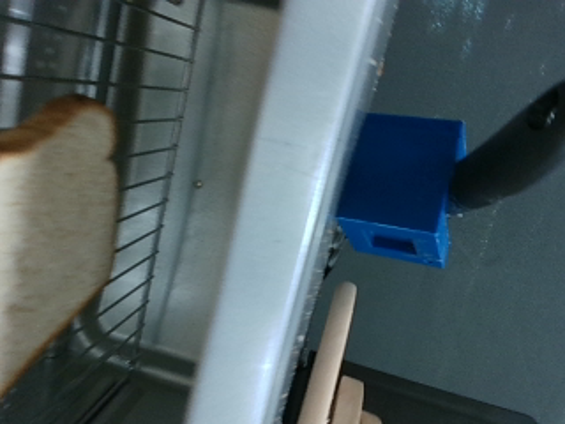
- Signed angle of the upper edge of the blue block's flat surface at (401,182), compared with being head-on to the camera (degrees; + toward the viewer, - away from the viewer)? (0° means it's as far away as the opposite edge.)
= -26
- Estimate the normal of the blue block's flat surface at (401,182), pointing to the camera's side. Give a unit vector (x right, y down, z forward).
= [-0.32, -0.38, -0.87]
